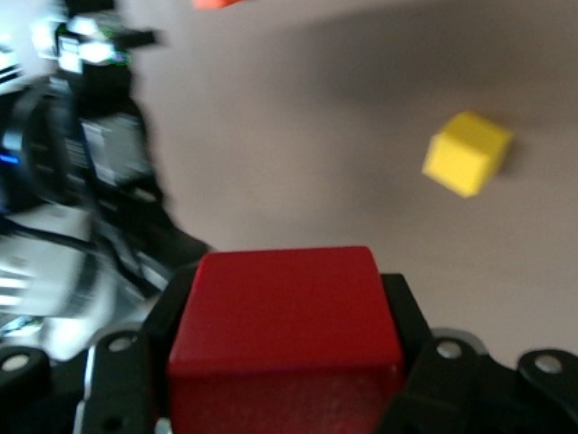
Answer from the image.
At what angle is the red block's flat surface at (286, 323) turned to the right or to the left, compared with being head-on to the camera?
left by 3°

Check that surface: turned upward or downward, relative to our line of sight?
up

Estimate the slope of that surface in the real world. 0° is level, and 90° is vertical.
78°

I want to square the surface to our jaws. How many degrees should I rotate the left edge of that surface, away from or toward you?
turn it away from me by 1°

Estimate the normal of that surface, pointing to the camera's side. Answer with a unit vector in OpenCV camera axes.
[-0.03, -0.87, -0.49]

